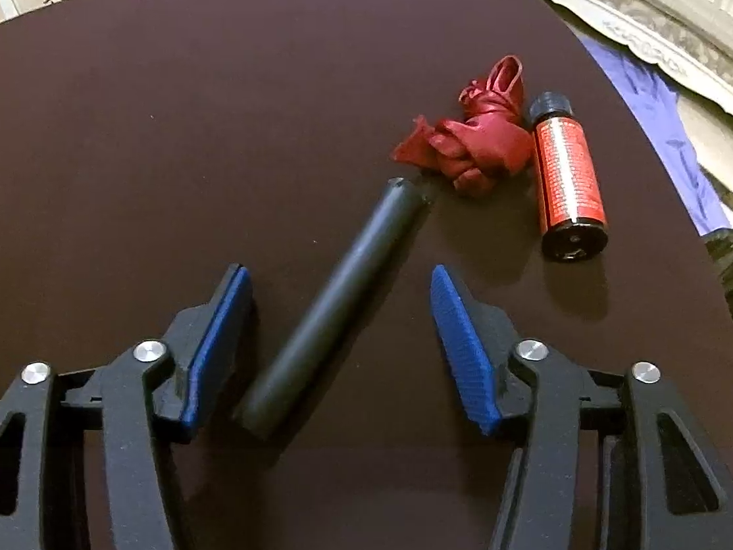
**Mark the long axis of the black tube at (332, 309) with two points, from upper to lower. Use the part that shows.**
(413, 183) and (248, 430)

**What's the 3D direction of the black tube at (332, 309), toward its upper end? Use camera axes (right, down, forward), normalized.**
(0.49, -0.78, 0.39)

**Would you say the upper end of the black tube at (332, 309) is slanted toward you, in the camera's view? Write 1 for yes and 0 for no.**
0

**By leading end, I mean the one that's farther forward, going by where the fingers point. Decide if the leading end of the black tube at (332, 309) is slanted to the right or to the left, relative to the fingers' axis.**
to the right

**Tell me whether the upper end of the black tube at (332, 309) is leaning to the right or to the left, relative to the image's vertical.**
to the right

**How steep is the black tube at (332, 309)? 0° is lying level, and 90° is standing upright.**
1°

